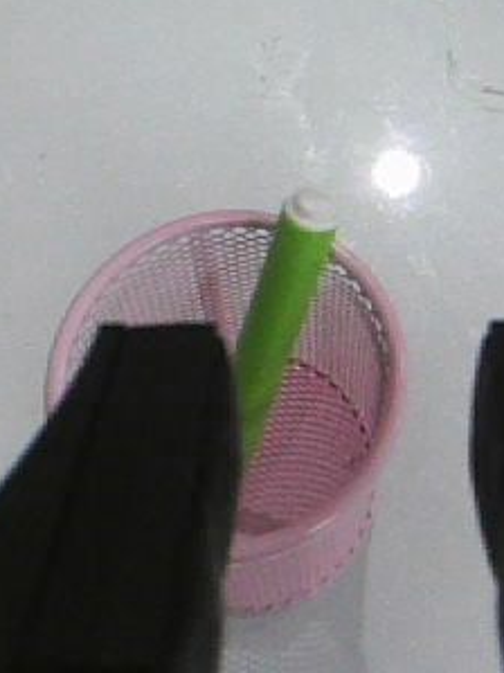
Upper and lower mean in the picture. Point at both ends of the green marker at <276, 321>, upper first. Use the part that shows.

<314, 191> and <235, 459>

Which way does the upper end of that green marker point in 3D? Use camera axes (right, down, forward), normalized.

x=0.24, y=-0.81, z=-0.53

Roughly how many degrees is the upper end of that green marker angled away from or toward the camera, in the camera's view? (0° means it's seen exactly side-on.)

32 degrees toward the camera

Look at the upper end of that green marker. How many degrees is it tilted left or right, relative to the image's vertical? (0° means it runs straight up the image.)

17 degrees right

